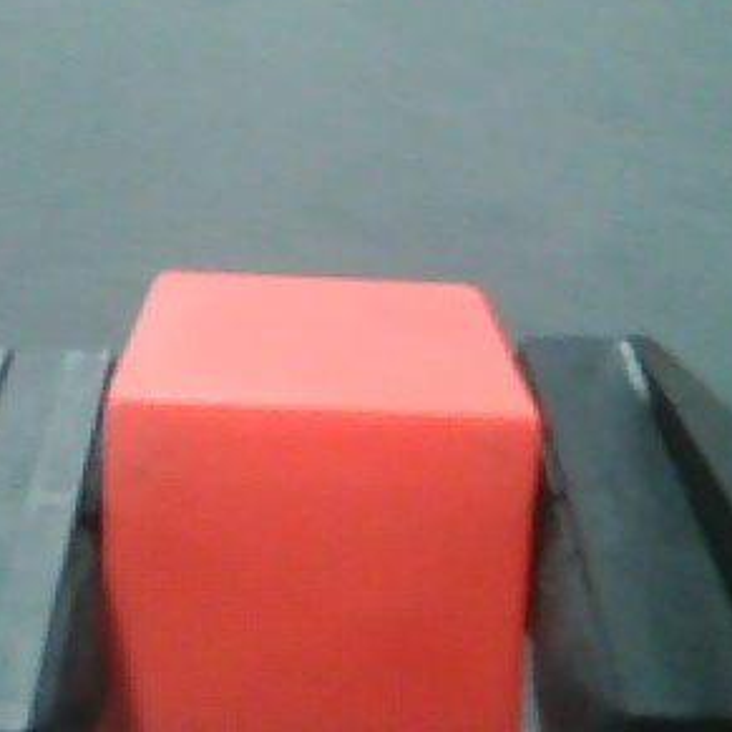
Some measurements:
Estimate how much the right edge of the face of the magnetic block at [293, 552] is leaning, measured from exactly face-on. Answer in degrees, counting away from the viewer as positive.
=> 4
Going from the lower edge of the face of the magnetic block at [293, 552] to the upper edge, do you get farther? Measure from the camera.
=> No.
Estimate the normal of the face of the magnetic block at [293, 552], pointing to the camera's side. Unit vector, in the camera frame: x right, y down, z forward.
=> [0.12, 0.39, -0.91]
